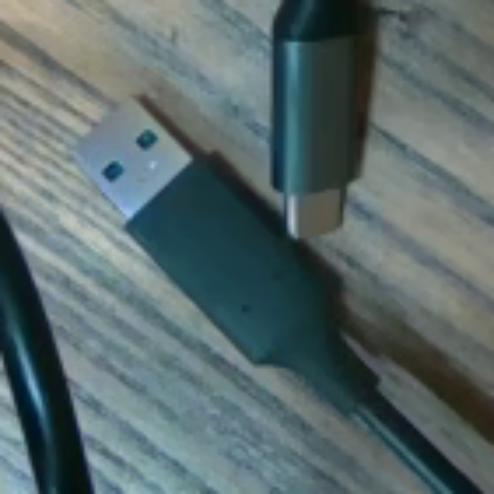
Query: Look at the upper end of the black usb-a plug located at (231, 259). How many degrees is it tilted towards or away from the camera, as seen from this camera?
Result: 2° away from the camera.
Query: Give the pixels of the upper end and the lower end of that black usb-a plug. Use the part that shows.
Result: (102, 121) and (365, 402)
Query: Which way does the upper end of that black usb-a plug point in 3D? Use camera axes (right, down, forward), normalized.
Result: (-0.69, -0.73, 0.04)
